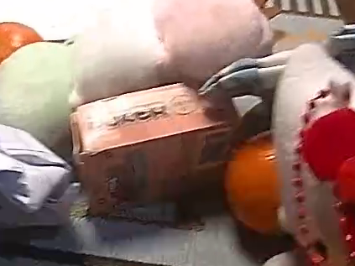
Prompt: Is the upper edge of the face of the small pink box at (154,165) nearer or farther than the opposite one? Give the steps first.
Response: Normal (right, down, forward): x=0.30, y=0.73, z=-0.62
Result: nearer

